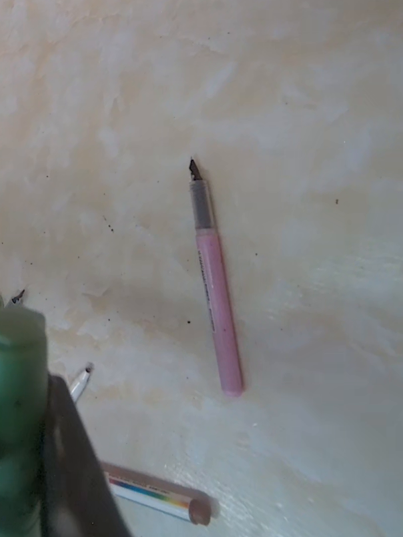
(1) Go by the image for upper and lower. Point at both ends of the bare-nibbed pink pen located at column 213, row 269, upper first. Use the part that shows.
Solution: column 195, row 159 and column 234, row 396
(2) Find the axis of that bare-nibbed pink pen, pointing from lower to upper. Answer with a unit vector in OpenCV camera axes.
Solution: (-0.11, -0.99, 0.03)
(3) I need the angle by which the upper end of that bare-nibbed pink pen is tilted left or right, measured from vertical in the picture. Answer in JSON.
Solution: {"direction": "left", "degrees": 9}
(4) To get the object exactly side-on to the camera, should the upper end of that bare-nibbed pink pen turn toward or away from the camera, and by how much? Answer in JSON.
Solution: {"turn": "toward", "degrees": 2}
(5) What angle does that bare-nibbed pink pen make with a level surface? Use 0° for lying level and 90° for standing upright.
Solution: 1 deg.
